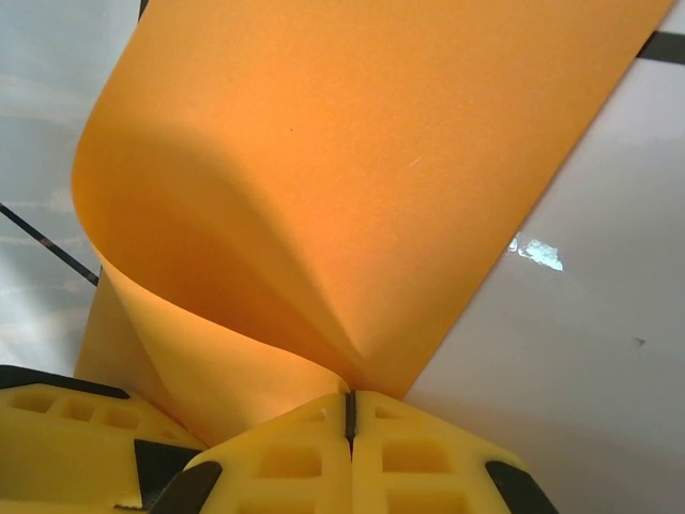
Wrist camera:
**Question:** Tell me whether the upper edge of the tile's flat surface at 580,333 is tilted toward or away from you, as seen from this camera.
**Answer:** Toward.

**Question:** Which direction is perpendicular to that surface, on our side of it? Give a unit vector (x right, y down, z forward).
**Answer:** [-0.52, 0.08, -0.85]

